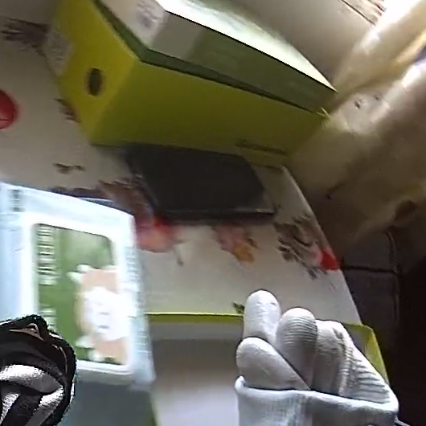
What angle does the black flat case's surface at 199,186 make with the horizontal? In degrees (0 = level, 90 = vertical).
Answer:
1 degree
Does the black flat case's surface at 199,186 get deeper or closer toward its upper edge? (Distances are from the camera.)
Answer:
deeper
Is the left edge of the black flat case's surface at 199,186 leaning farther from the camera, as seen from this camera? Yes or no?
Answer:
no
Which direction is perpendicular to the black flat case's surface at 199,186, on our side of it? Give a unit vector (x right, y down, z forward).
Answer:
(0.57, -0.58, -0.58)
